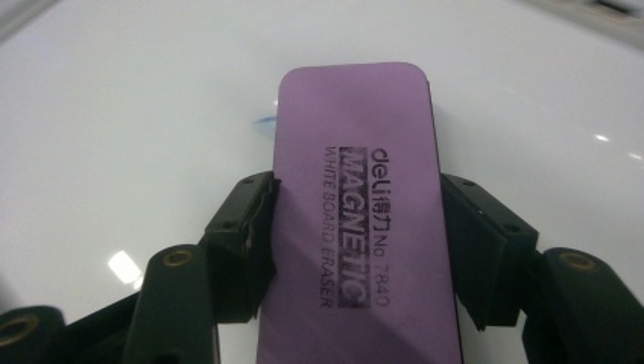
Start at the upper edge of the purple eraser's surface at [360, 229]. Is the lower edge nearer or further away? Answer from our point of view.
Nearer.
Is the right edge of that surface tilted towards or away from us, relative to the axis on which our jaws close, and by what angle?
Towards by 7°.
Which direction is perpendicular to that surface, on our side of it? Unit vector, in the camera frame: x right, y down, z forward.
(-0.12, -0.31, -0.94)
